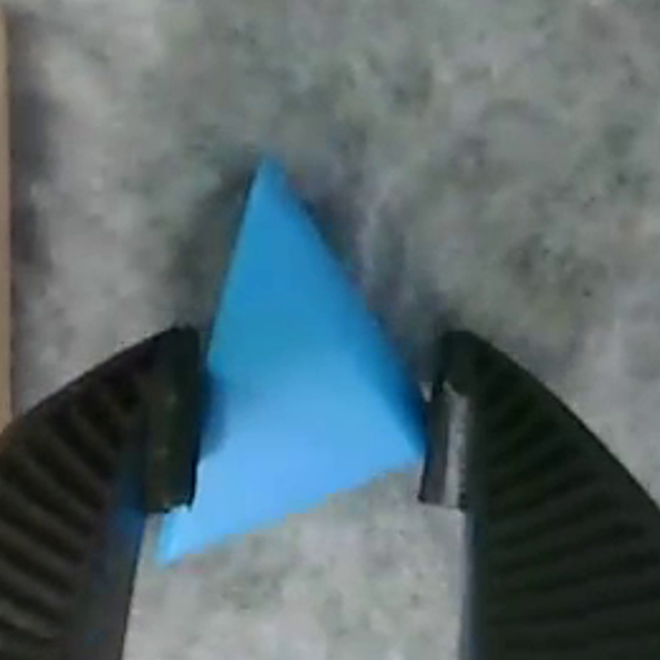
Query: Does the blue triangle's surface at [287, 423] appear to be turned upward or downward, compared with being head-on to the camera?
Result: down
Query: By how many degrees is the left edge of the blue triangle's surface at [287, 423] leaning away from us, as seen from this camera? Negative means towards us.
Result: 2
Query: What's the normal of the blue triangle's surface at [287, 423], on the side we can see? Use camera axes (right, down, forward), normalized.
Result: [0.00, 0.43, -0.90]
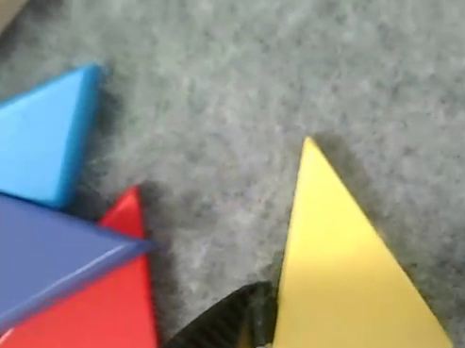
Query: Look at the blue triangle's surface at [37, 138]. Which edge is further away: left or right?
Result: left
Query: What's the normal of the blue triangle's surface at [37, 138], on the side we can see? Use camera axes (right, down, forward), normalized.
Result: [-0.10, 0.28, -0.95]
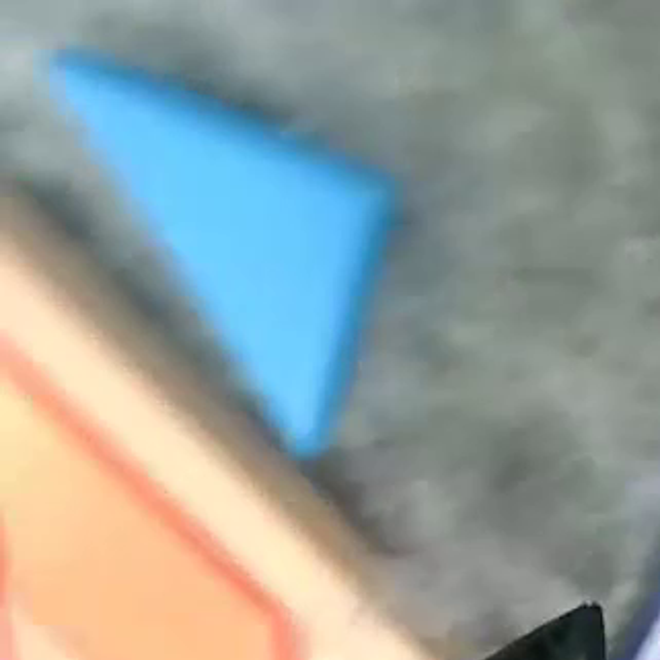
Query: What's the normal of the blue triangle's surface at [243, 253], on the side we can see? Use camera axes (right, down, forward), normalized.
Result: [-0.38, 0.30, -0.88]
